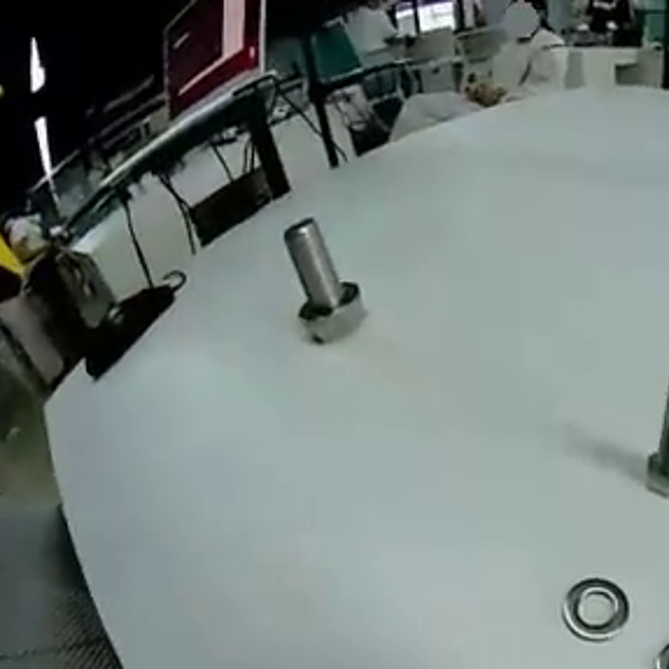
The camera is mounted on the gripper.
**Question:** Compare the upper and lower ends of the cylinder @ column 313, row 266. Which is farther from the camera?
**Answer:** lower

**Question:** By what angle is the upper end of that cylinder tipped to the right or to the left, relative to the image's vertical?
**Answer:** left by 22°

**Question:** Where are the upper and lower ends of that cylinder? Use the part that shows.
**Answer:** column 296, row 223 and column 331, row 309

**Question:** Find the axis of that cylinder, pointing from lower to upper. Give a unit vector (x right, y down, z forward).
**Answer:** [-0.40, -0.80, -0.45]

